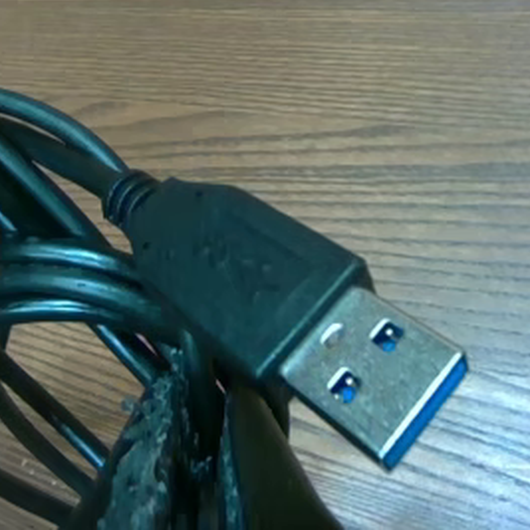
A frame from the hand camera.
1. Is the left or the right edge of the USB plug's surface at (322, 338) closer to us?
Right
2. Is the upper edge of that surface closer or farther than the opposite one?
Farther
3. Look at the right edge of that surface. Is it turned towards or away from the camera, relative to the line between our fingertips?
Towards
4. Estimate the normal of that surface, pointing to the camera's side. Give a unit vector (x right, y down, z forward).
x=-0.25, y=-0.44, z=-0.86
